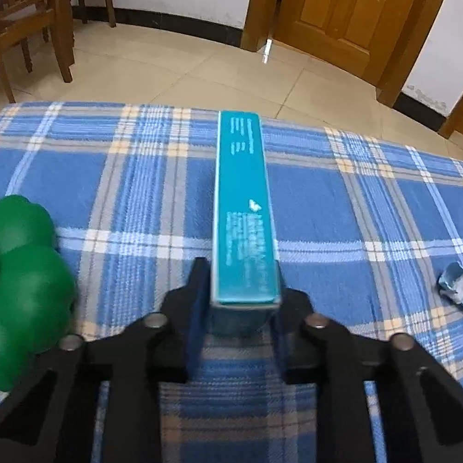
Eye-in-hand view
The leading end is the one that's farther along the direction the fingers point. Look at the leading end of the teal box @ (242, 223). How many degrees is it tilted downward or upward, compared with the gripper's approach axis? upward by 38 degrees
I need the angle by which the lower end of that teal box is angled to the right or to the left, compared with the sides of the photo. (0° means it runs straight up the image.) to the right by 1 degree
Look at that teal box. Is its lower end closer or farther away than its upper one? closer
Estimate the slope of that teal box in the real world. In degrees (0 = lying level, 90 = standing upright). 2 degrees
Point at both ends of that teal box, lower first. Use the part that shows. (245, 335) and (240, 110)
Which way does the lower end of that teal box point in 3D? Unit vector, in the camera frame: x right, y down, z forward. [0.00, 0.88, -0.48]
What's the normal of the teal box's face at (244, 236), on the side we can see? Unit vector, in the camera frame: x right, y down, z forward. [0.07, -0.48, -0.87]
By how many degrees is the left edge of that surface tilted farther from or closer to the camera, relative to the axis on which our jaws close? closer to the camera by 4 degrees
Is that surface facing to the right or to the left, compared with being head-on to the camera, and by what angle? to the right by 7 degrees
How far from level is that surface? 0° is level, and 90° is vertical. 4 degrees
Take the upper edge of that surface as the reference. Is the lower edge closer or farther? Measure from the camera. closer
